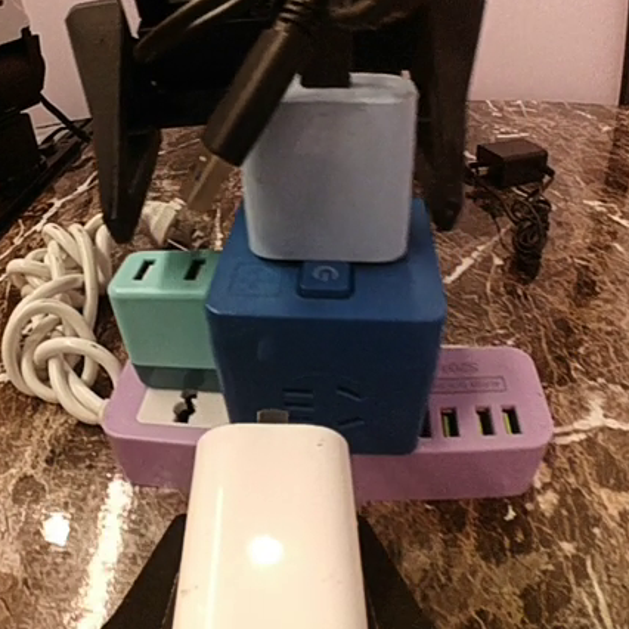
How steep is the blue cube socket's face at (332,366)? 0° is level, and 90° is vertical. 88 degrees
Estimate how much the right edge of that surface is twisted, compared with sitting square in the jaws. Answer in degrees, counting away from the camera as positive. -9
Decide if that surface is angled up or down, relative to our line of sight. down
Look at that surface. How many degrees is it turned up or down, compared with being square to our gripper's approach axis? down by 13 degrees
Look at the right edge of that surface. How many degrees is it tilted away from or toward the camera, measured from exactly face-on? toward by 5 degrees
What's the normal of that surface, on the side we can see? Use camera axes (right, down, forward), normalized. (-0.09, 0.66, -0.74)
